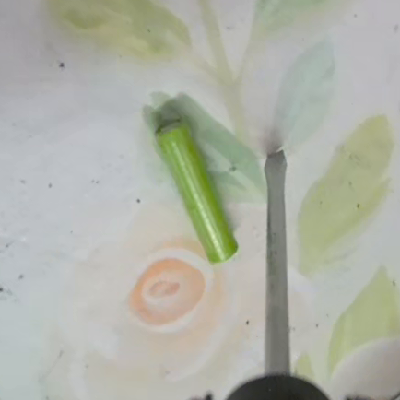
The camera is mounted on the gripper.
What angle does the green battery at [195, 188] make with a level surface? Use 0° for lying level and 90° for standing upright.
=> 5°.
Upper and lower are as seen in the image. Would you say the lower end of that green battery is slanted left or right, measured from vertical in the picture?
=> Right.
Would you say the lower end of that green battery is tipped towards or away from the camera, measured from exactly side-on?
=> Away.
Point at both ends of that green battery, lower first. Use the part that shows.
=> [226, 260] and [166, 118]
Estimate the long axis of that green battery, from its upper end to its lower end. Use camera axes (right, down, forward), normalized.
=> [0.41, 0.87, 0.28]
